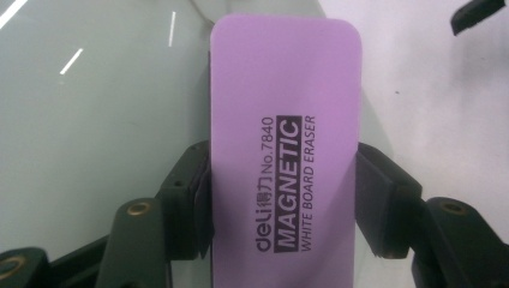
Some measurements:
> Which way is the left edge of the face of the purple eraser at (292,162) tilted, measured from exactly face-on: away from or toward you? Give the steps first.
Normal (right, down, forward): [0.08, 0.04, -1.00]
Result: toward
